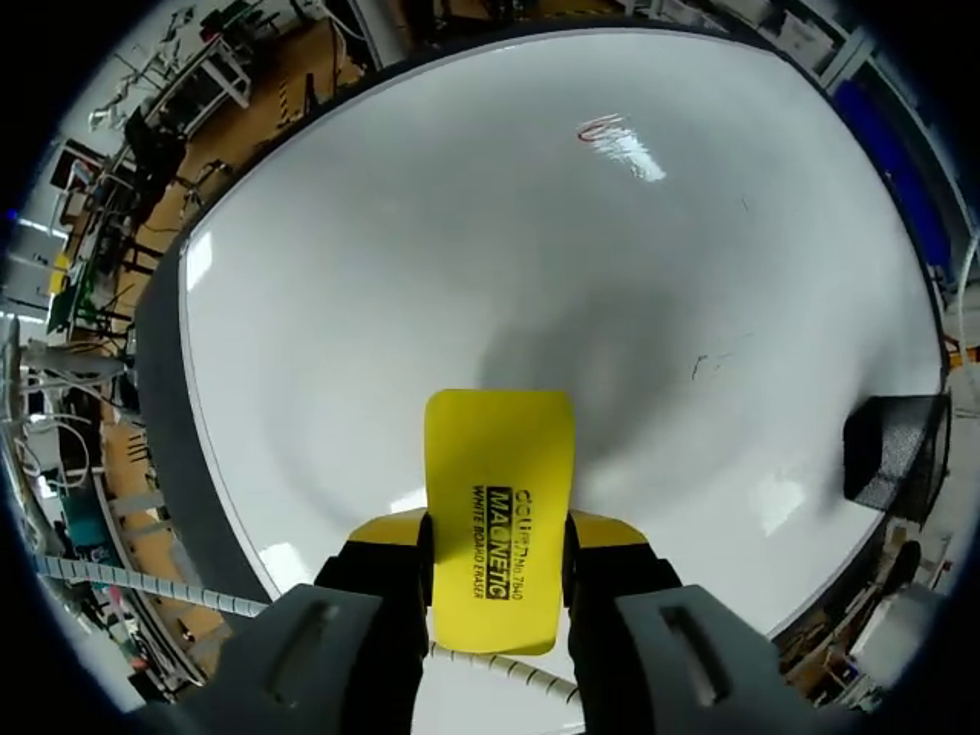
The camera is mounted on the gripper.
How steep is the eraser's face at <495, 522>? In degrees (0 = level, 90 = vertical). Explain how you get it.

Normal (right, down, forward): [-0.06, -0.12, -0.99]
Up: [-0.12, -0.07, -0.99]
Result: 4 degrees

